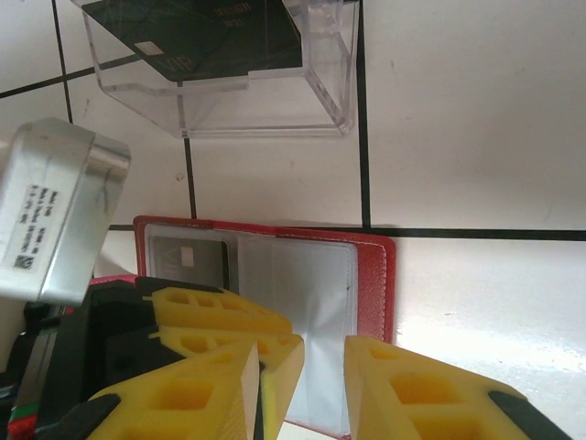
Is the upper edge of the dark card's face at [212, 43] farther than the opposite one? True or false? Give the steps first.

Normal (right, down, forward): (-0.16, 0.98, -0.14)
Result: False.

